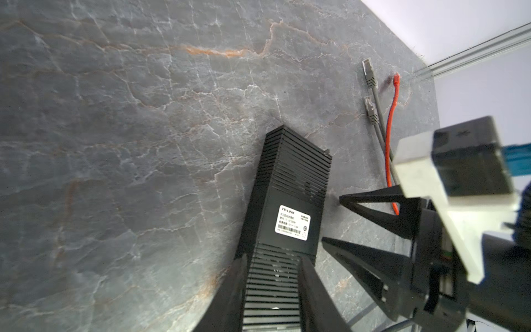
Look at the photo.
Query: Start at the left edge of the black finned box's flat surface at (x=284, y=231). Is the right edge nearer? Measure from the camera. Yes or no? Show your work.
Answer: Normal (right, down, forward): (0.54, -0.10, -0.83)
Result: No.
